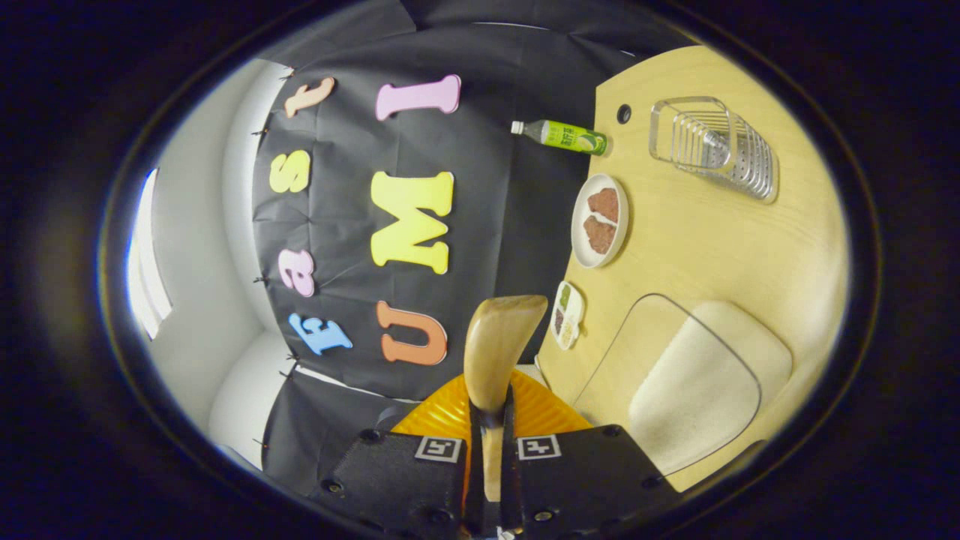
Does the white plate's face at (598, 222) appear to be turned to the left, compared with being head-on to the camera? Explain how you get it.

Normal (right, down, forward): [-1.00, -0.05, -0.09]
Result: Yes.

